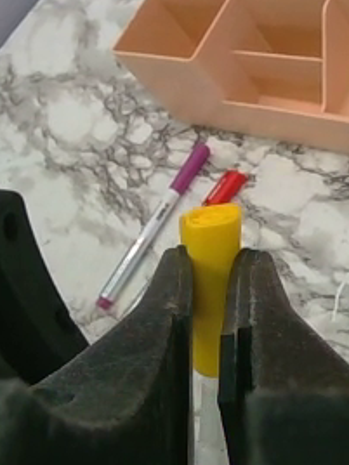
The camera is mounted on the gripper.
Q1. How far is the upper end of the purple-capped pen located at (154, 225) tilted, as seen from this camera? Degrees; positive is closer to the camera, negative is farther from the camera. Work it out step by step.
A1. Ends: upper (206, 144); lower (100, 308)
Axis, lower to upper (right, down, forward): (0.53, -0.84, 0.13)
Result: -7

